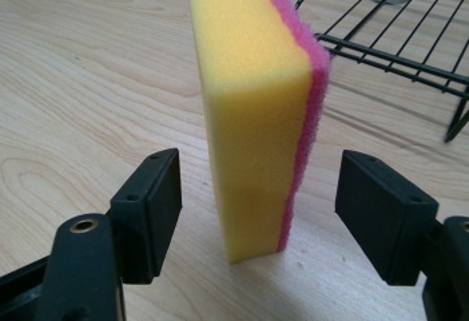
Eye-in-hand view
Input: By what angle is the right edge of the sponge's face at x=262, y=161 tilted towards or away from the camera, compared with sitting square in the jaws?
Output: 10° away from the camera.
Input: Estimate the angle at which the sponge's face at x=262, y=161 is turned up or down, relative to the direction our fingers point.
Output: 33° down.
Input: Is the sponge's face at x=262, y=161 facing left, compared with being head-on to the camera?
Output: No.
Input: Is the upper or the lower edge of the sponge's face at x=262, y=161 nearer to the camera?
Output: The upper edge.
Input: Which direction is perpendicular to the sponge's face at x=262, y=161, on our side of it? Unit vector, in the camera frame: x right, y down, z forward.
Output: x=0.17, y=0.77, z=-0.62
